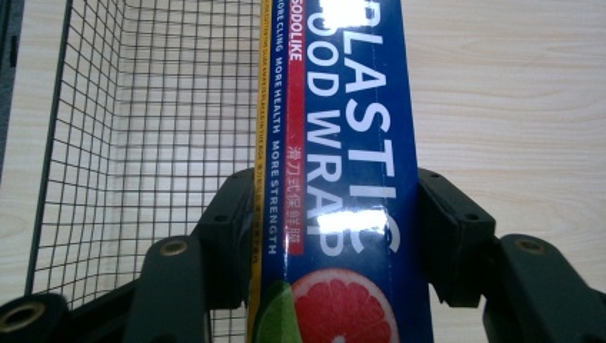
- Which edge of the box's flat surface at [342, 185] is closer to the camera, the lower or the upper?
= lower
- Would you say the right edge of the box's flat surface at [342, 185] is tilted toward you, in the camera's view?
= no
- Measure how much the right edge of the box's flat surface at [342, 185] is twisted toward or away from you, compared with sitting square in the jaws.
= 10° away
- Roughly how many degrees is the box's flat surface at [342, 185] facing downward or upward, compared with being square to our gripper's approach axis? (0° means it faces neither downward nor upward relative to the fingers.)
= 34° up
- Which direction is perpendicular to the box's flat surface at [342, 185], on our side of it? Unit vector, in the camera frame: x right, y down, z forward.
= [0.17, -0.27, -0.95]
